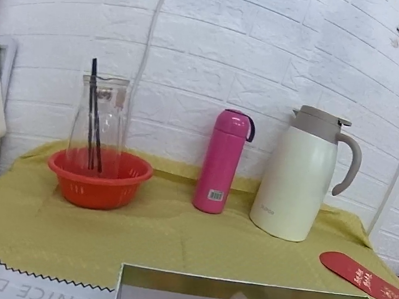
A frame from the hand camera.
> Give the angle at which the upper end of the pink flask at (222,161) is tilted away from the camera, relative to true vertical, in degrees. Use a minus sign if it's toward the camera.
5
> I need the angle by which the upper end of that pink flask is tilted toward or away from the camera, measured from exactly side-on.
toward by 7 degrees
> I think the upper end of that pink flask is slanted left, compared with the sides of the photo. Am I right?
nope
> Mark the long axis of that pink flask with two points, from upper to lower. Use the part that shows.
(239,111) and (204,211)
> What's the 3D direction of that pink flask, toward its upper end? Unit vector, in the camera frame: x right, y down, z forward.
[0.30, -0.95, -0.11]
